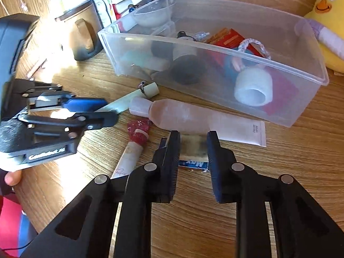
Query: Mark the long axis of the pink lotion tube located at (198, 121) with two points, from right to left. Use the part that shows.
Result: (268, 134) and (129, 105)
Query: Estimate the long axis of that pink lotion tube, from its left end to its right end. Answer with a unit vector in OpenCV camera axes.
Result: [0.94, 0.23, -0.25]
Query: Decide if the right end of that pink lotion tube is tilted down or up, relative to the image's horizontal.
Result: down
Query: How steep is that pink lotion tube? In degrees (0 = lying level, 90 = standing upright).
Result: 4 degrees
